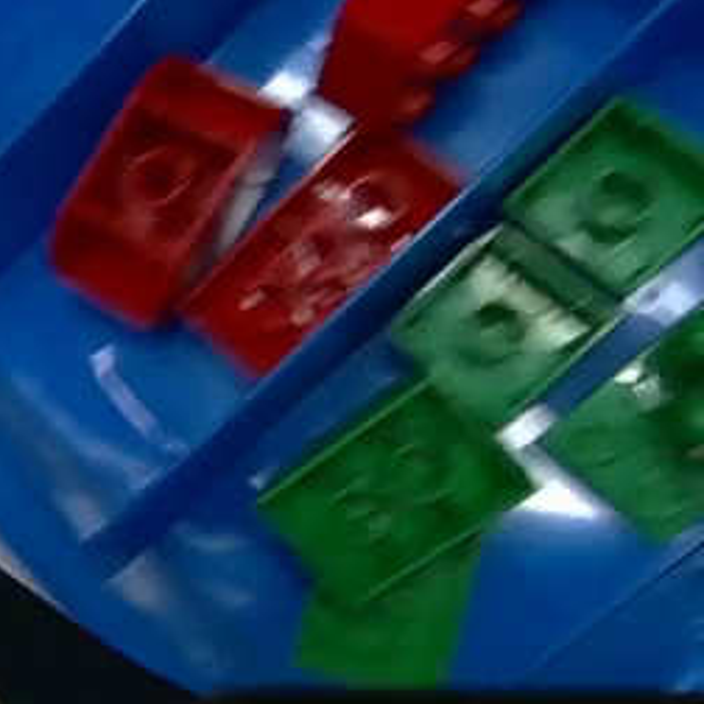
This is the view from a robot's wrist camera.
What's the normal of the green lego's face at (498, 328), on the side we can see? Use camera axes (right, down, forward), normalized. (0.01, -0.06, -1.00)
